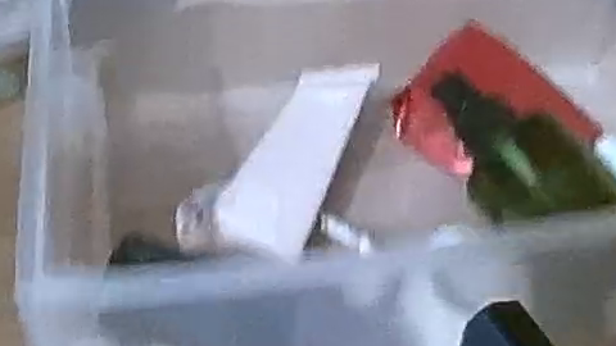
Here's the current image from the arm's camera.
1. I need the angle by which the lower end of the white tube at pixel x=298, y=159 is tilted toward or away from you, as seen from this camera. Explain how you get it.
Ends: lower x=239, y=262; upper x=355, y=54
Axis, upper to lower (right, down, forward): x=-0.35, y=0.65, z=-0.68
Result: 44° toward.
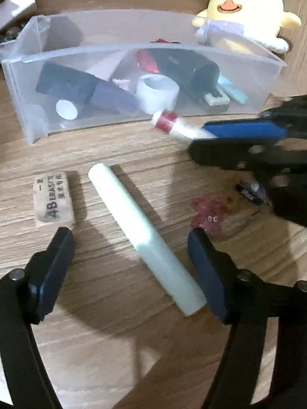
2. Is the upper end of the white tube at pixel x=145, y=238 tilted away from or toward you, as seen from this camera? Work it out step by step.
Ends: upper x=95, y=164; lower x=197, y=310
Axis, lower to upper (right, down, forward): x=-0.57, y=-0.75, z=0.34
Result: Away.
